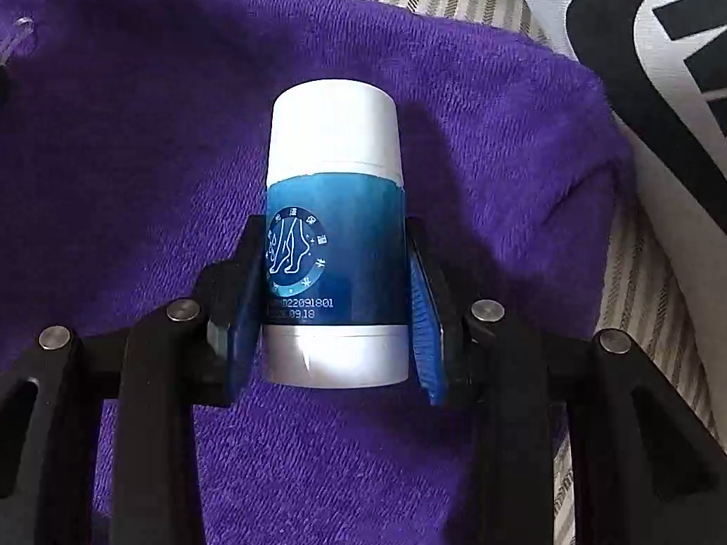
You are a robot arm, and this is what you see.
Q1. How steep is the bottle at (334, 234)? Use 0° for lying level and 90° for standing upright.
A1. 4°

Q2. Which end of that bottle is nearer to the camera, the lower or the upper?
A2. the lower end

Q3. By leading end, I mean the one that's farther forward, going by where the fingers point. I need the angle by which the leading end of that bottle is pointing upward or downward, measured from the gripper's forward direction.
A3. upward by 46°

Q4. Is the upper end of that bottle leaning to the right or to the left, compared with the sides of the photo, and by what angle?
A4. to the right by 1°

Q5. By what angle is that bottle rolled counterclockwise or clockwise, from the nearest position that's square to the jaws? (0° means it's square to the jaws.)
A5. clockwise by 1°

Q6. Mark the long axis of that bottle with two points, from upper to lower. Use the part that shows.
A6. (337, 79) and (331, 388)

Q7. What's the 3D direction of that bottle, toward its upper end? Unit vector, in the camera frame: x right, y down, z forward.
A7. [0.00, -0.99, 0.15]

